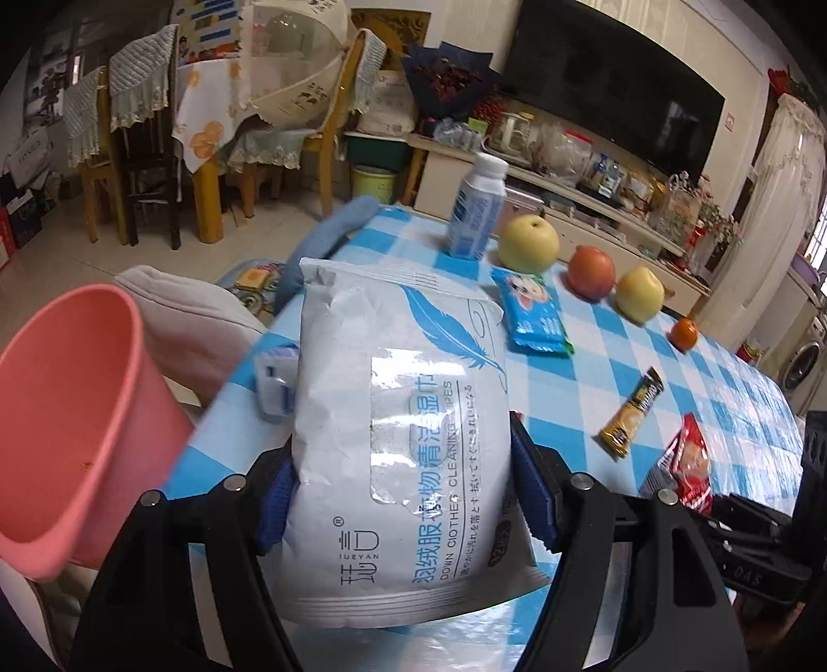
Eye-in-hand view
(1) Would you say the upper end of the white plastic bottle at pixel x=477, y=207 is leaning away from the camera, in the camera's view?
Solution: No.
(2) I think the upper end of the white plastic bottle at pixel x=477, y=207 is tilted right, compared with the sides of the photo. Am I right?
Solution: Yes.
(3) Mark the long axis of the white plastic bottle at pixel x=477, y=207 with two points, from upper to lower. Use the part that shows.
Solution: x=493, y=155 and x=462, y=259
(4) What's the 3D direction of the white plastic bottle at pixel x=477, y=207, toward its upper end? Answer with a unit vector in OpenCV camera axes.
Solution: [0.20, -0.75, -0.63]
